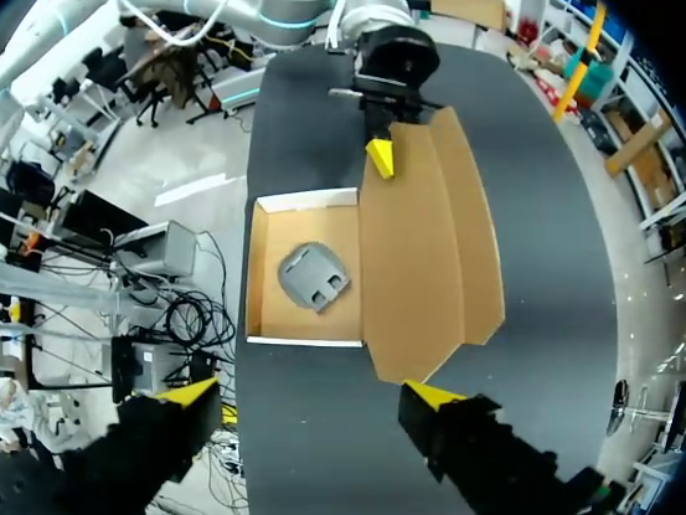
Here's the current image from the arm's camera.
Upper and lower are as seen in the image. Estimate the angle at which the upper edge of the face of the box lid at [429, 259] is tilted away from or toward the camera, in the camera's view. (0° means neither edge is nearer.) 7 degrees away
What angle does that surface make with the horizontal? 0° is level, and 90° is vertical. 69 degrees
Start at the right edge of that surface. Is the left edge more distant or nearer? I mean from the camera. More distant
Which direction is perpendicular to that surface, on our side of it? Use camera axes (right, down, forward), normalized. [-0.96, -0.06, -0.27]
